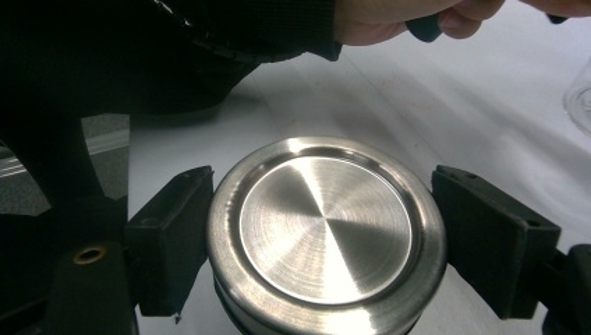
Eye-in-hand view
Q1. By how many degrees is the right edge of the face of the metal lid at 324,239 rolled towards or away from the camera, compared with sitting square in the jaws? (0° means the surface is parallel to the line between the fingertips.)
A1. Away by 1°

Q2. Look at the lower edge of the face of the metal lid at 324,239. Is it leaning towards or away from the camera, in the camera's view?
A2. Towards

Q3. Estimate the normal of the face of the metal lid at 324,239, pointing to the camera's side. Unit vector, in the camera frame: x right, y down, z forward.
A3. [0.02, -0.62, -0.79]

